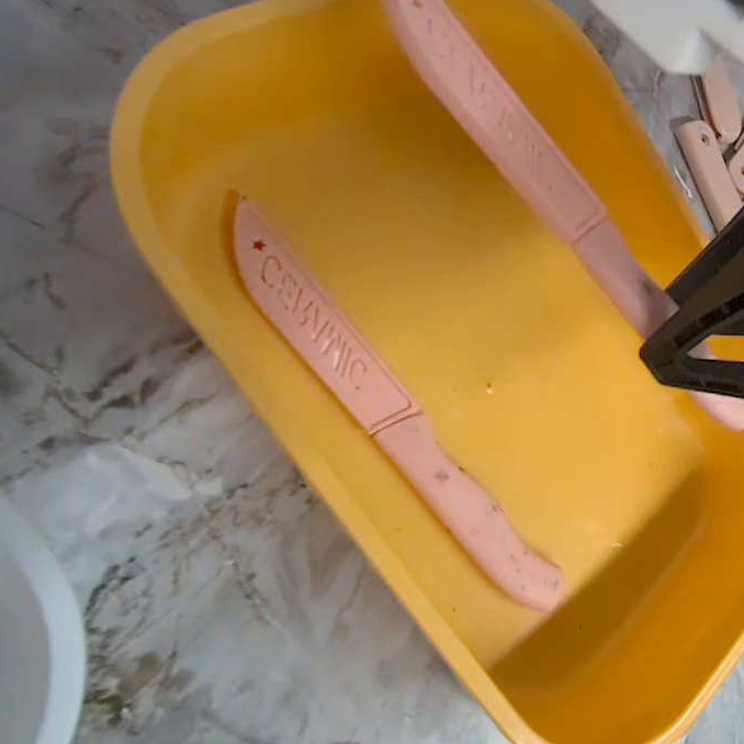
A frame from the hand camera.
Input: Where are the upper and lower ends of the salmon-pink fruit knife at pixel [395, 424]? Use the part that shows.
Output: [219, 210] and [549, 611]
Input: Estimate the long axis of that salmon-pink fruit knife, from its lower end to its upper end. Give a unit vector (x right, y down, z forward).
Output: (-0.61, -0.79, 0.07)
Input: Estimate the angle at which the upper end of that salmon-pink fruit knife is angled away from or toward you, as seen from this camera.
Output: 0 deg
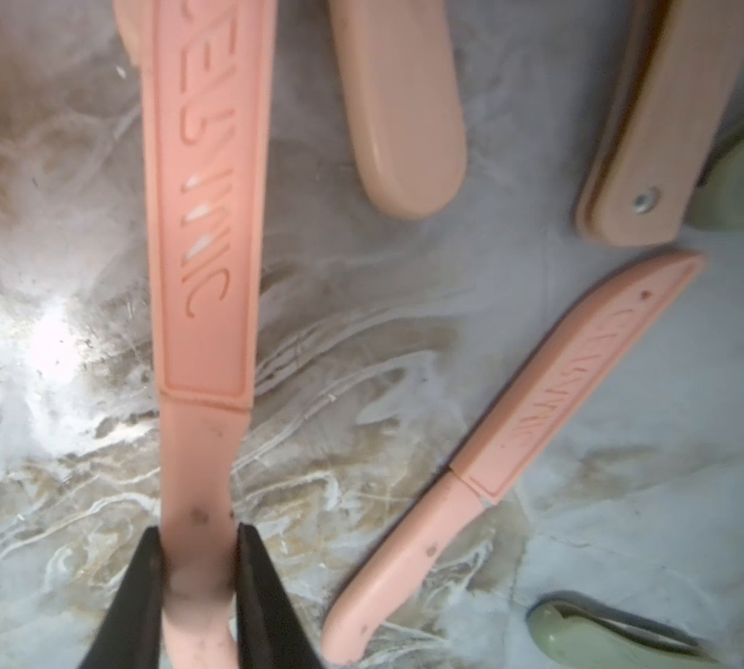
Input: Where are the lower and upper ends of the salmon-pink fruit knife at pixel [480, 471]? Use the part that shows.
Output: [323, 655] and [673, 245]
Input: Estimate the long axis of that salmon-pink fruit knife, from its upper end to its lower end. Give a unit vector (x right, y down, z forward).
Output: (-0.55, 0.83, 0.05)
